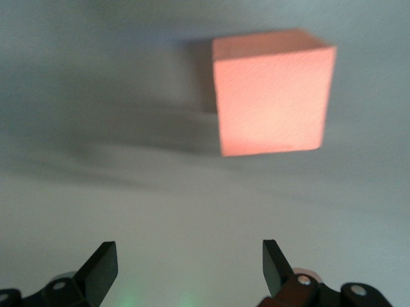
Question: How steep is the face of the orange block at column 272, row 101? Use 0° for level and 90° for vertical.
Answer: 0°

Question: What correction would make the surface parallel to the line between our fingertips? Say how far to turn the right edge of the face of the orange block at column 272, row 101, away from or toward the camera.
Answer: turn it 2° away from the camera

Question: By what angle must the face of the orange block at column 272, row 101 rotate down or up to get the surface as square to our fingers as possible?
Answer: turn it 28° up

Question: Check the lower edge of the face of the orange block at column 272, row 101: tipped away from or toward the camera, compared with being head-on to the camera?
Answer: away

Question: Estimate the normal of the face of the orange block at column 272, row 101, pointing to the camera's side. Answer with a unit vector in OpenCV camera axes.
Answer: [-0.03, 0.57, -0.82]

